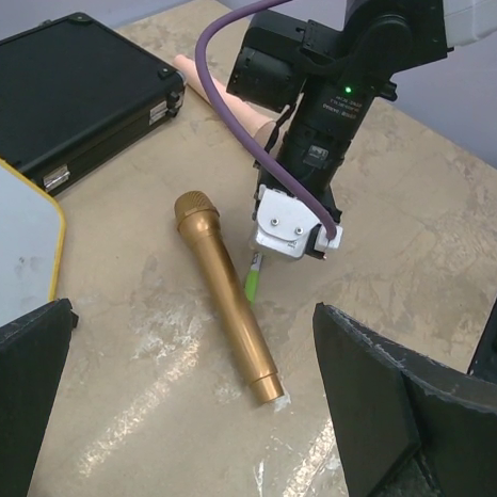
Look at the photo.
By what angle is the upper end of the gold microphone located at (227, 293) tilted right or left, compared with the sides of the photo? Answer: left by 23 deg
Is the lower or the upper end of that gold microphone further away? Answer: the upper end
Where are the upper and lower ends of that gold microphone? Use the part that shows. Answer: (184, 193) and (273, 399)
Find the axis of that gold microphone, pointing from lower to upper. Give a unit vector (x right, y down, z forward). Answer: [-0.40, -0.83, 0.38]
